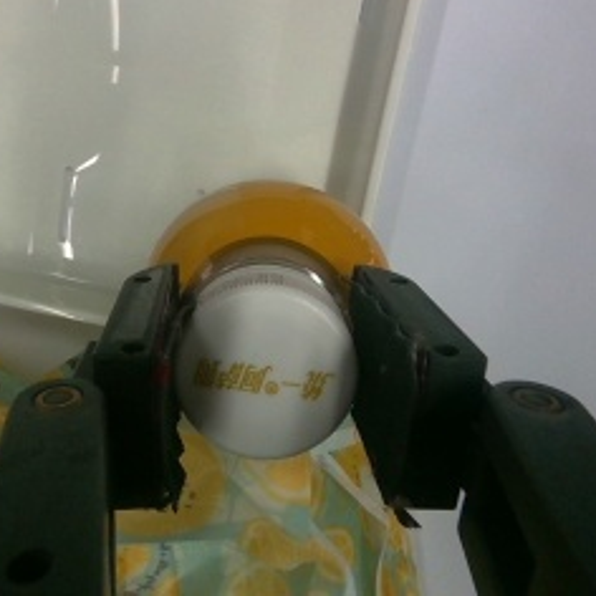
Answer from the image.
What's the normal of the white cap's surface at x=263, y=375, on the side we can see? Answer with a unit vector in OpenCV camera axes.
[0.09, 0.20, -0.98]
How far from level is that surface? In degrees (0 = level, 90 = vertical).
3°
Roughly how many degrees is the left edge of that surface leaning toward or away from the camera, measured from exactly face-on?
toward by 2°
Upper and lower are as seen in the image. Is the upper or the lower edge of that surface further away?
lower
